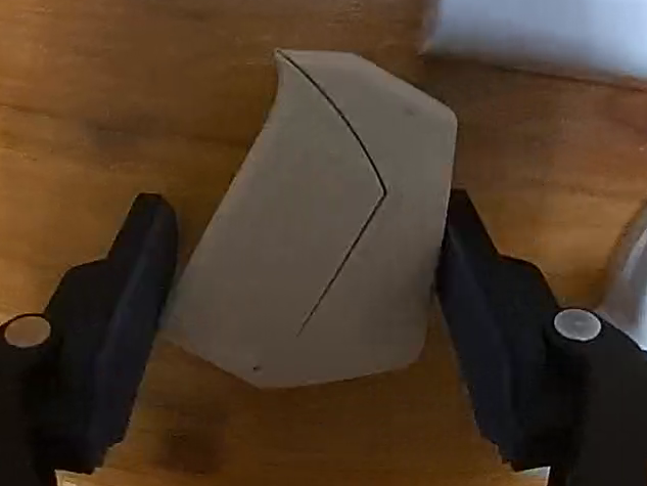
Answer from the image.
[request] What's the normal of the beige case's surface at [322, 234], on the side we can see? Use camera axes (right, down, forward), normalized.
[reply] [0.05, 0.29, -0.96]
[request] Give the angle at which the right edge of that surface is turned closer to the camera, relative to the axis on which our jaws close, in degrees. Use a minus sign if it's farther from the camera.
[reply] 0
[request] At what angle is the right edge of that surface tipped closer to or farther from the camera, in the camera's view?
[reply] 3° farther from the camera
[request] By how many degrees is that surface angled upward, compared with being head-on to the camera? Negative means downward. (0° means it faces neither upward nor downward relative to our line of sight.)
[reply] -16
